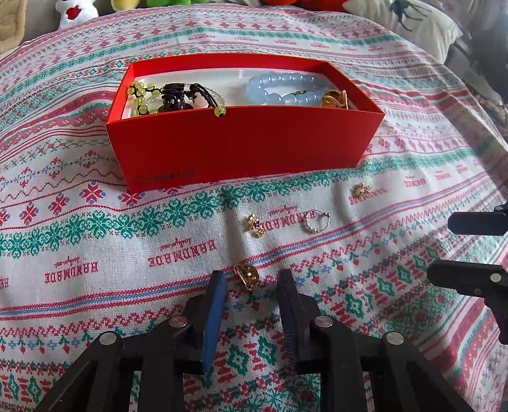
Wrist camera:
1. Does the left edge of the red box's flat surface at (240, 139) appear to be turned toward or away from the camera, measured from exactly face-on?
toward the camera
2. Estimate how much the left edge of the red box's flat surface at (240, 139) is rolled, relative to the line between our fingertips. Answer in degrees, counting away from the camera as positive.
-15
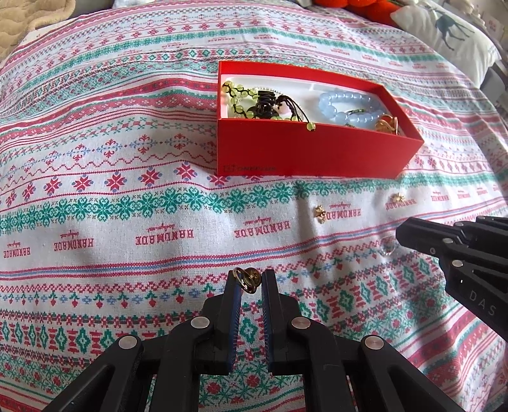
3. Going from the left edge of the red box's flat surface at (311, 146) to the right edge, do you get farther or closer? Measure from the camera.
farther
